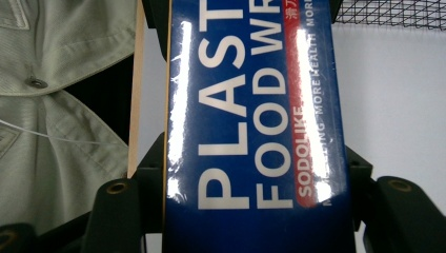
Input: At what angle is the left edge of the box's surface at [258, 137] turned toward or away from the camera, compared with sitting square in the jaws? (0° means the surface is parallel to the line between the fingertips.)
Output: Away by 2°.
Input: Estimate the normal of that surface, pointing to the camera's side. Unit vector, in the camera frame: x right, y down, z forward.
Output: (-0.03, -0.18, -0.98)
